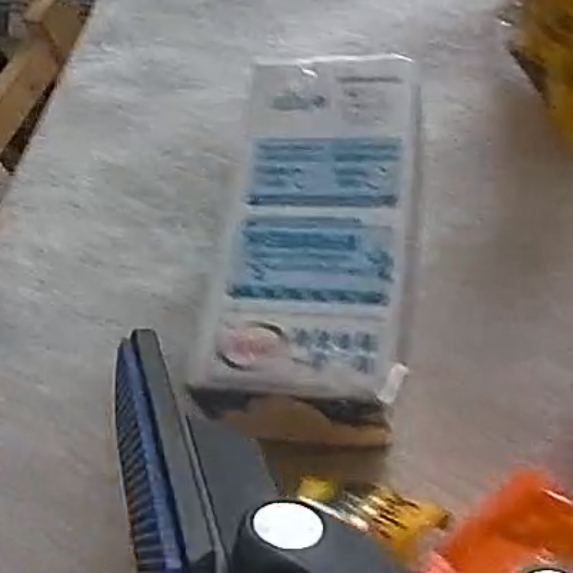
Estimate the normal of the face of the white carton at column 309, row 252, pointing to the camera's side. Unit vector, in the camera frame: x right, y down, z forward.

x=-0.17, y=-0.49, z=-0.86

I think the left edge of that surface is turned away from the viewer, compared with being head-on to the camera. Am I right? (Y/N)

Y

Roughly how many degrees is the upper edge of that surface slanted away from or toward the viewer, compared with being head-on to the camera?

32 deg away

